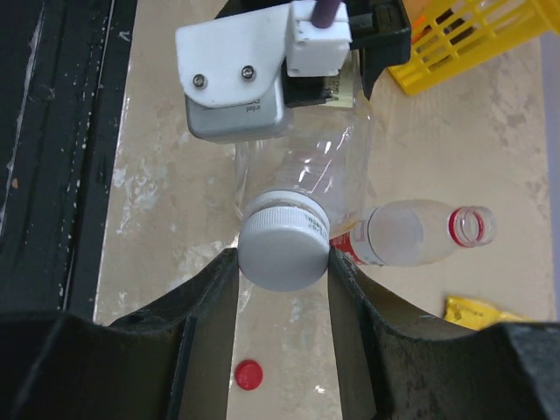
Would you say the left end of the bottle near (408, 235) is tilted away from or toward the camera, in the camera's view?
Away.

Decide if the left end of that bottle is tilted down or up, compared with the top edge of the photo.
Down.

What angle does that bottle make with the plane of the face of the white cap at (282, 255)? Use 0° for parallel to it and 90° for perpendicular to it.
42°.

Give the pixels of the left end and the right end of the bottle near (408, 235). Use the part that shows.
(332, 248) and (495, 220)

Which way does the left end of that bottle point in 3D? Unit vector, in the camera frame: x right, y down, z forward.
(-0.47, 0.20, 0.86)

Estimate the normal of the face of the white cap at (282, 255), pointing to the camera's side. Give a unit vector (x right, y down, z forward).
(-0.03, 0.44, -0.90)

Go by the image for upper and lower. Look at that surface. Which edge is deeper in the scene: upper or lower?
Lower.

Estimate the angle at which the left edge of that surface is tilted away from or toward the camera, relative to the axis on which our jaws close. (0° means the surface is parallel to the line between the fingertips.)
1° away.

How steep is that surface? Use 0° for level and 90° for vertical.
39°.

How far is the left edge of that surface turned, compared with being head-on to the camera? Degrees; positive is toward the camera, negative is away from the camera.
-2

